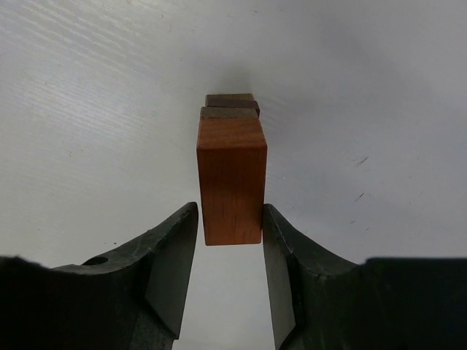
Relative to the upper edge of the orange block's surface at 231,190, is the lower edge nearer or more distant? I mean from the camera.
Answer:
More distant
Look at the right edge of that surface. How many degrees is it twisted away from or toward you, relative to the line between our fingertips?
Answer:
6° away
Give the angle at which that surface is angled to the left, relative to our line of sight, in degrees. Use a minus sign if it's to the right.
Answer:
-5
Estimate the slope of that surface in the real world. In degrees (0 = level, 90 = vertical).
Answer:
1°
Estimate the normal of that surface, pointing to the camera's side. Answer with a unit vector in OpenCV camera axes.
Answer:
[0.07, 0.55, -0.83]
